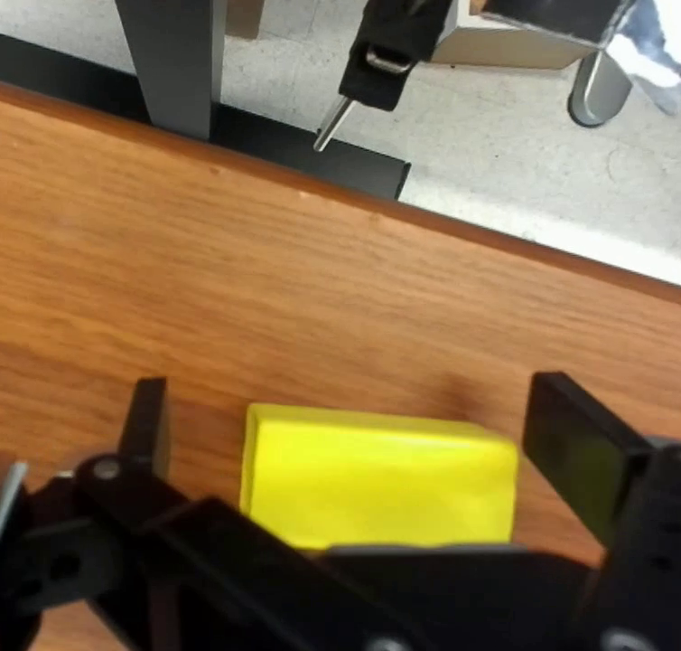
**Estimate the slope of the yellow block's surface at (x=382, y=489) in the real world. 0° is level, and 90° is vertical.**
2 degrees

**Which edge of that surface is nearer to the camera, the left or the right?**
left

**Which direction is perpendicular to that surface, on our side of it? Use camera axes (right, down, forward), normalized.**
(0.20, 0.04, -0.98)

